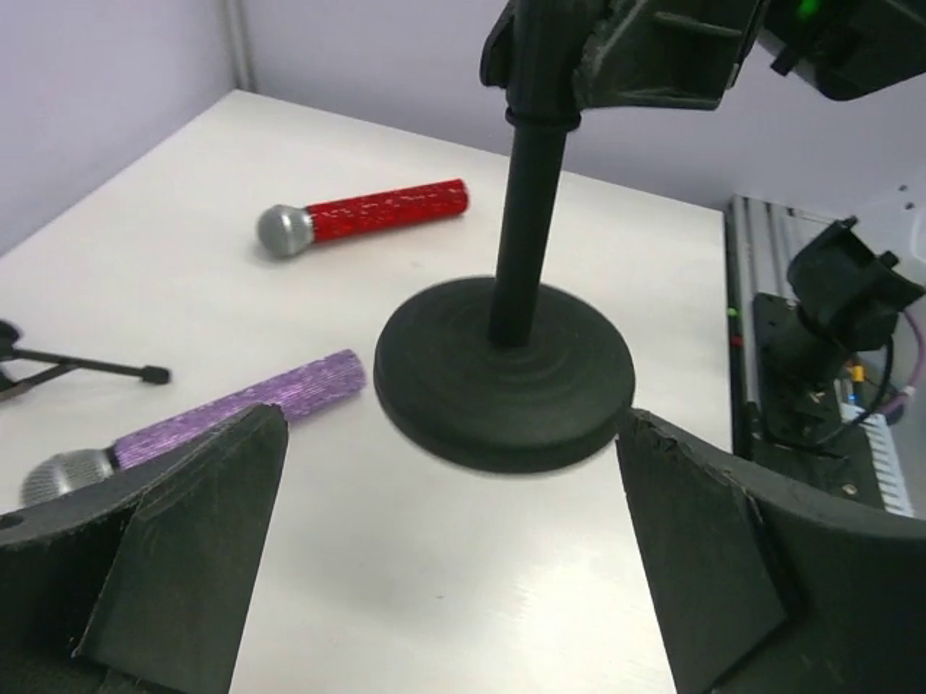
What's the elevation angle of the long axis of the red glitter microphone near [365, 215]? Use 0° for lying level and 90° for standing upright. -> 3 degrees
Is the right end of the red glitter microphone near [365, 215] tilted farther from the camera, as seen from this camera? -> yes
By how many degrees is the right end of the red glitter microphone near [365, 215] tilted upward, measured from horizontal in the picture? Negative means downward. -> 11
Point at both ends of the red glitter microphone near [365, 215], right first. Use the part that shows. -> [468, 195] and [258, 237]
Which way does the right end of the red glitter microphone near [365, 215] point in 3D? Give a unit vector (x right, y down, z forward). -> (0.85, -0.28, 0.44)
